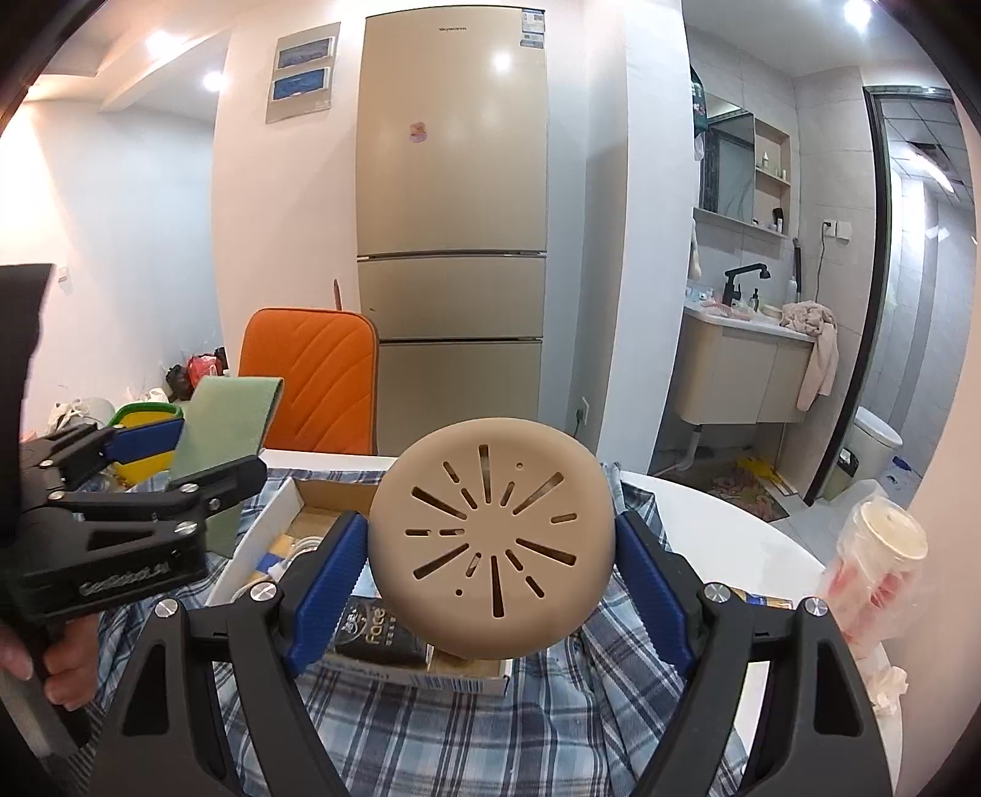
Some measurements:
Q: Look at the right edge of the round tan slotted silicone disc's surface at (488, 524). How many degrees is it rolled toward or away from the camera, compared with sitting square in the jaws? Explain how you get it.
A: Normal (right, down, forward): x=-0.06, y=-0.54, z=-0.84
Line between the fingertips: x=1.00, y=0.00, z=0.00
Result: toward by 4 degrees
